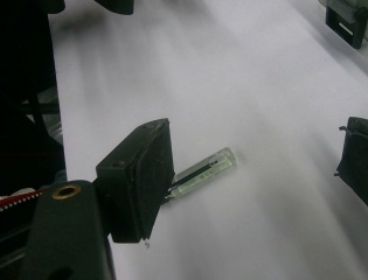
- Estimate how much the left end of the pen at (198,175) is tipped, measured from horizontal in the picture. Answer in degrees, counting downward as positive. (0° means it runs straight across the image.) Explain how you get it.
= Ends: left (161,198); right (233,153)
Result: 32
